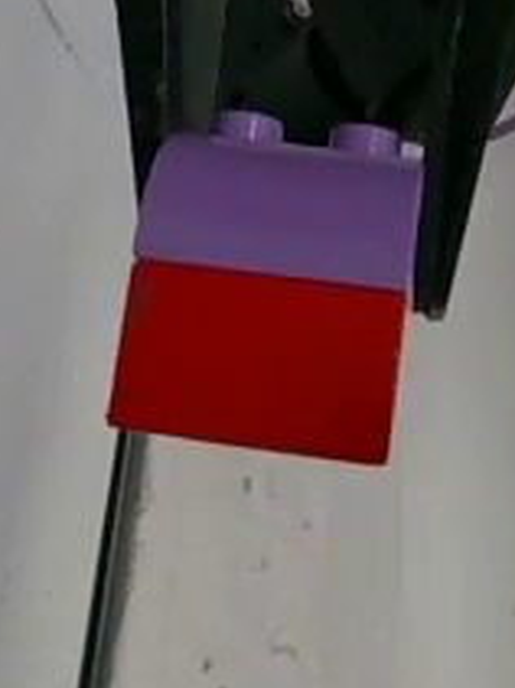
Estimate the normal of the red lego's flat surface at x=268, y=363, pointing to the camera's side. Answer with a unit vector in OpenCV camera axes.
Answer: x=-0.12, y=-0.03, z=-0.99
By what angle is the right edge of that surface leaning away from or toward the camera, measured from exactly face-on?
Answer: 7 degrees toward
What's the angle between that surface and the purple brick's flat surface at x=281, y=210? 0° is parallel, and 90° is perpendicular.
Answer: 33 degrees
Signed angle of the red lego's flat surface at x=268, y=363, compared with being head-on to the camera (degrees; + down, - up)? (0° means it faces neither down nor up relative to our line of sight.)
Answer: -1
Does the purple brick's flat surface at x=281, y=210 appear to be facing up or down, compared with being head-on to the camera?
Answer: up
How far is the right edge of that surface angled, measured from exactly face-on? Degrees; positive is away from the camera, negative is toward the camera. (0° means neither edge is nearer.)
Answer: -1
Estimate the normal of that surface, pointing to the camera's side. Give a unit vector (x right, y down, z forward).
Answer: x=-0.03, y=-0.57, z=-0.82
